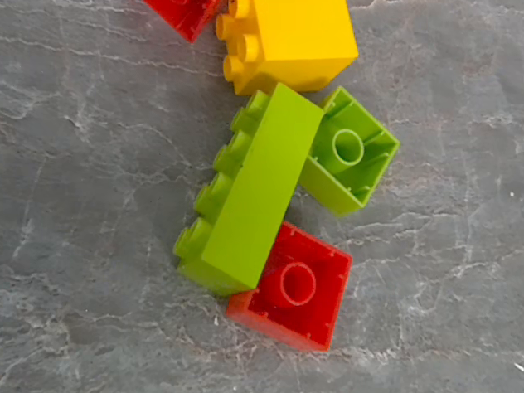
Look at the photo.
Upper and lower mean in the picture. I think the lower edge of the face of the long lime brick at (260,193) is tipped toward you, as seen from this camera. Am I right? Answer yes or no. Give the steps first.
Normal (right, down, forward): x=0.38, y=-0.21, z=-0.90
Result: yes
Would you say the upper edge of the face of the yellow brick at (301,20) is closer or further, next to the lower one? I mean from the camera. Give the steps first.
Normal (right, down, forward): x=0.39, y=-0.19, z=-0.90
Result: further
